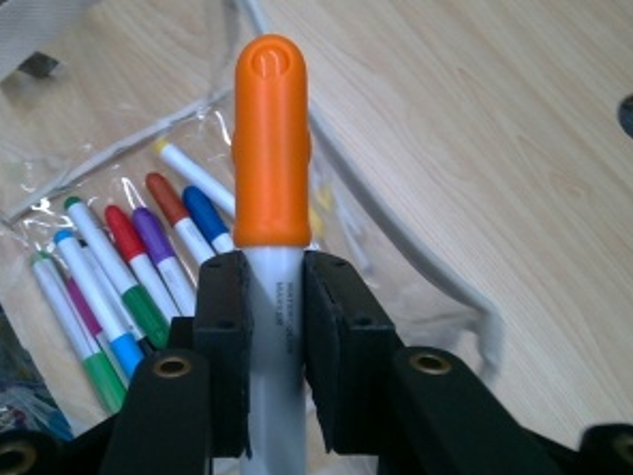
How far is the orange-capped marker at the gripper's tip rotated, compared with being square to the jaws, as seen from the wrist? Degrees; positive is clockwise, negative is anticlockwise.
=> 1
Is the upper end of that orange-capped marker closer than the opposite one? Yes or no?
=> no
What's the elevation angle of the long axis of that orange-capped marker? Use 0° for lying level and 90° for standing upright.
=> 11°
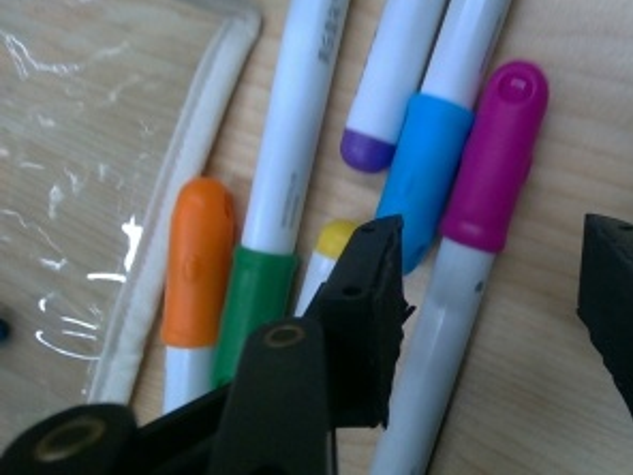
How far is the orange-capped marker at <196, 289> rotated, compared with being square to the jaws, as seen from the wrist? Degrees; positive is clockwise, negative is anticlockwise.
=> 6
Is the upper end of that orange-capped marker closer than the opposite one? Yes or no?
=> yes
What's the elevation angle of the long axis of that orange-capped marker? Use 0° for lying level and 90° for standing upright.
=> 2°
